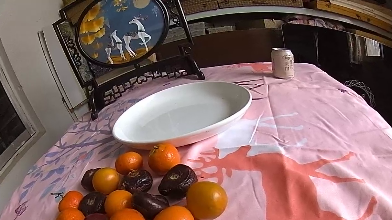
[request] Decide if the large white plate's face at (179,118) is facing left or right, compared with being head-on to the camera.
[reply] left
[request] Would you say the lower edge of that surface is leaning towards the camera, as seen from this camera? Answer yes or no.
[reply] yes
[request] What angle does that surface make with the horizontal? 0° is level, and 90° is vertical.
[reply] 2 degrees
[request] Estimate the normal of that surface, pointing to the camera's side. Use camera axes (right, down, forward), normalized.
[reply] (-0.22, -0.89, -0.39)
